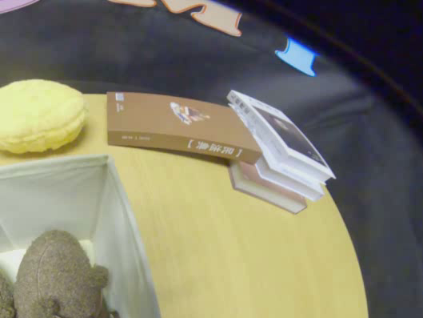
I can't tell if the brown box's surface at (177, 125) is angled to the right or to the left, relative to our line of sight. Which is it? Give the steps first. Normal (right, down, forward): (0.33, -0.69, -0.65)
Result: to the right
